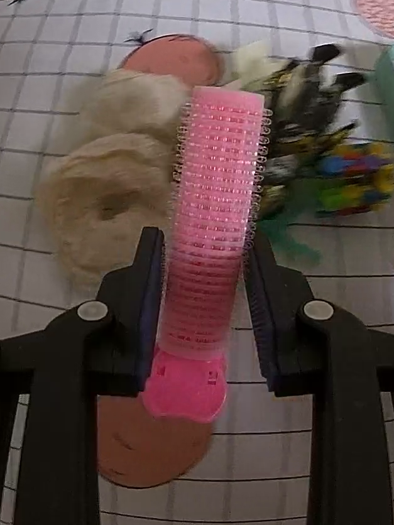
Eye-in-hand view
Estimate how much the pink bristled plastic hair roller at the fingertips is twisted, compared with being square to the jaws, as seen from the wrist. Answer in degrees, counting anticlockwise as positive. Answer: -9
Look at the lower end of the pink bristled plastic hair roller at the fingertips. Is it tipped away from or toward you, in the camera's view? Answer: away
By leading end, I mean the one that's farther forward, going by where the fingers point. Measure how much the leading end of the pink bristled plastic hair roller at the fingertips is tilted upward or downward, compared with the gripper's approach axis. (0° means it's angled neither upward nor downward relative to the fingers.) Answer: 75° up
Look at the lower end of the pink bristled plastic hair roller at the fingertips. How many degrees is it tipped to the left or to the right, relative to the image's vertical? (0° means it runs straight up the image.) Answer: 10° left
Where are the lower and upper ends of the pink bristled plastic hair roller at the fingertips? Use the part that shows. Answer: [176, 420] and [232, 90]
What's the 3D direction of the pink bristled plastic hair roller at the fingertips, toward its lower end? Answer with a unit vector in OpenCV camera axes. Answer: (-0.15, 0.94, 0.30)
